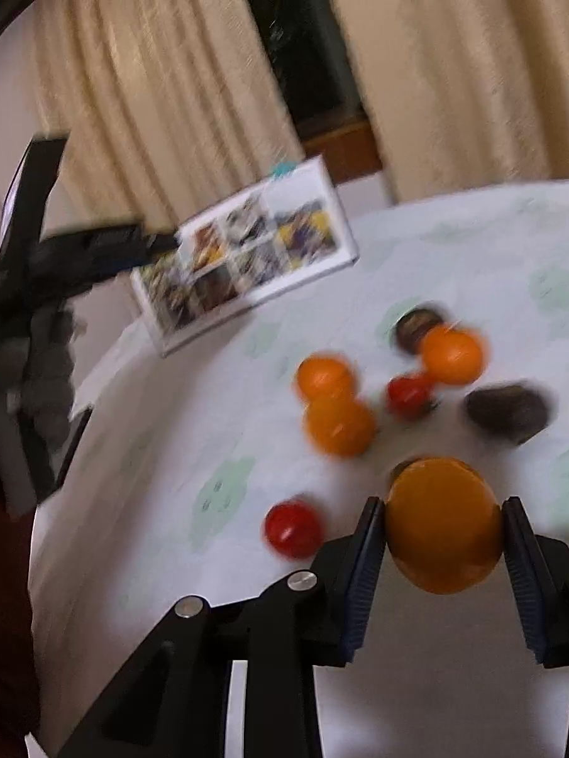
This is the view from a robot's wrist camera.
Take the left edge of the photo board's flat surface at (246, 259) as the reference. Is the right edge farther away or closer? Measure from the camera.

Closer.

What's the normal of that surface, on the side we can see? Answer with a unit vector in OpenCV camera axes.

(-0.19, 0.32, -0.93)

